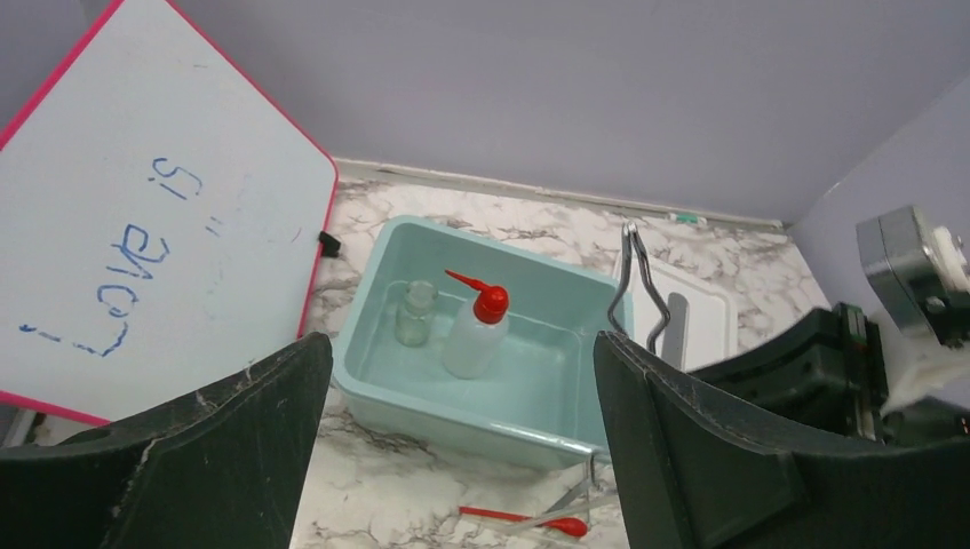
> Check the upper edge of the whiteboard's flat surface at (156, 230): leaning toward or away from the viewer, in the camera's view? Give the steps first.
Normal (right, down, forward): x=0.89, y=-0.25, z=-0.37
Result: Away from the viewer.
